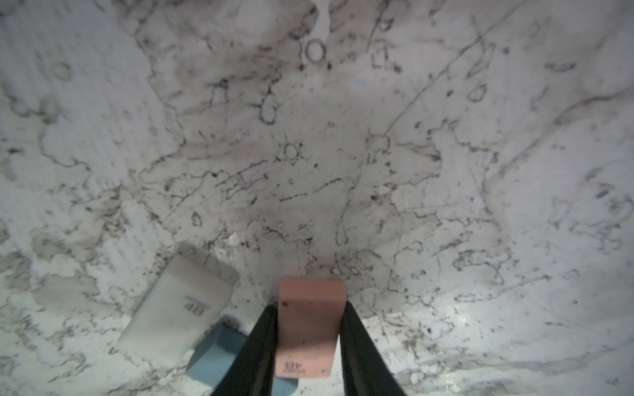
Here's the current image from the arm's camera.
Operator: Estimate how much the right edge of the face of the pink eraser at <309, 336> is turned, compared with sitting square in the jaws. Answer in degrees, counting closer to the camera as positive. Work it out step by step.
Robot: Normal (right, down, forward): x=0.06, y=0.39, z=-0.92
Line between the fingertips: x=1.00, y=0.01, z=0.03
Result: -2
